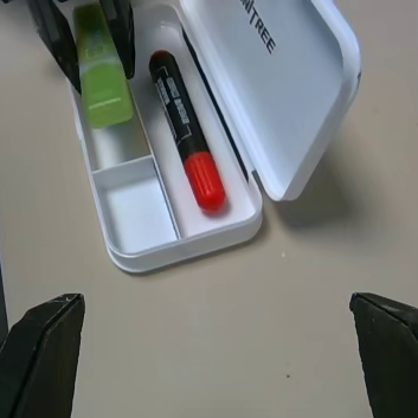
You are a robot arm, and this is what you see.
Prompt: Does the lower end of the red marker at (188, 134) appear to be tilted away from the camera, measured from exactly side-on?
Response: No

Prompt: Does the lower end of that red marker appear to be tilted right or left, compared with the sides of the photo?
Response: Right

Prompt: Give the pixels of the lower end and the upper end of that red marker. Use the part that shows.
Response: (215, 210) and (159, 50)

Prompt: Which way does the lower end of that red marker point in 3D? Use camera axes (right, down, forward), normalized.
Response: x=0.27, y=0.79, z=-0.55

